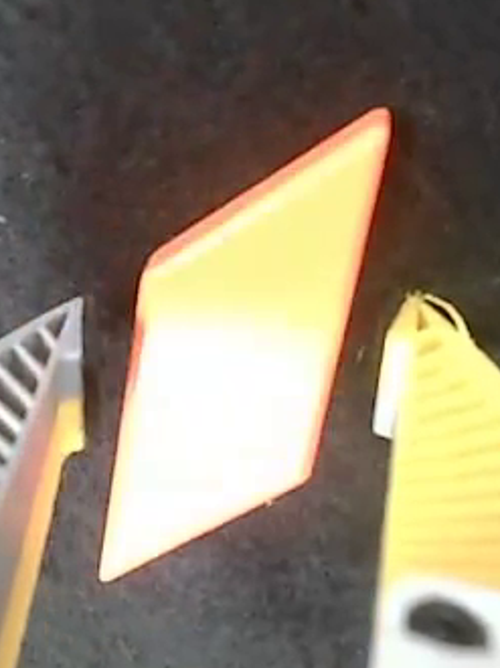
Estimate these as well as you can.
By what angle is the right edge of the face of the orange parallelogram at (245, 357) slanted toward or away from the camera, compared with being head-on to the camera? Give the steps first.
Normal (right, down, forward): [-0.04, 0.53, -0.84]
Result: 3° toward the camera

